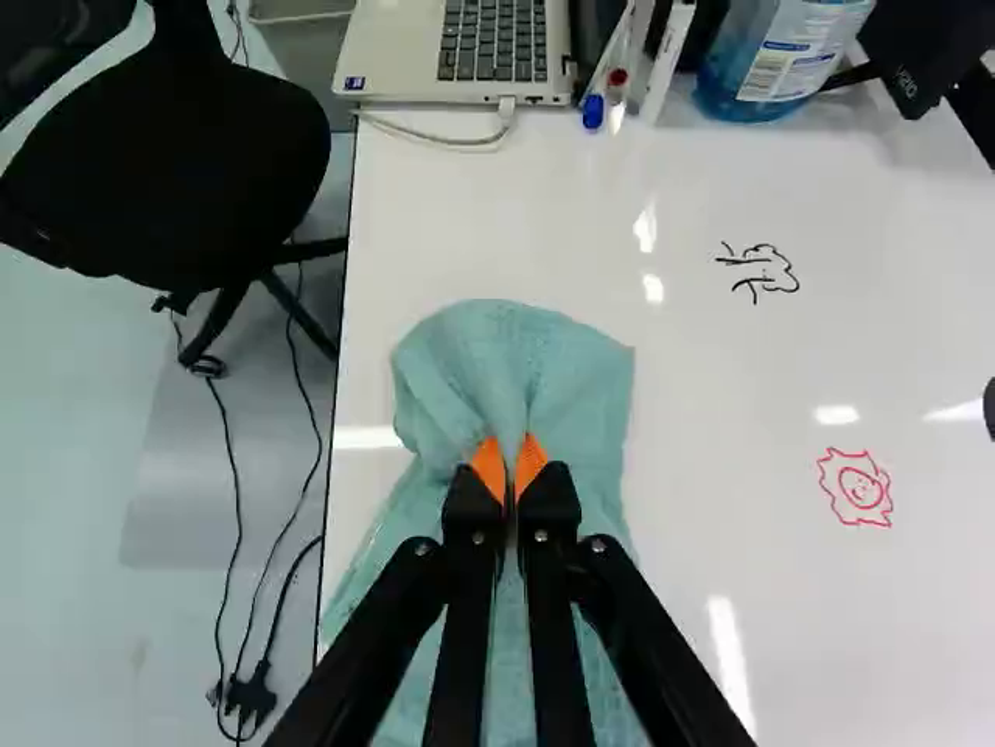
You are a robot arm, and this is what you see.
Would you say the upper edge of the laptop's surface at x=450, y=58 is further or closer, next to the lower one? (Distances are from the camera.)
Further
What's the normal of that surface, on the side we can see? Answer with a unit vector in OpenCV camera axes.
[-0.03, -0.34, -0.94]
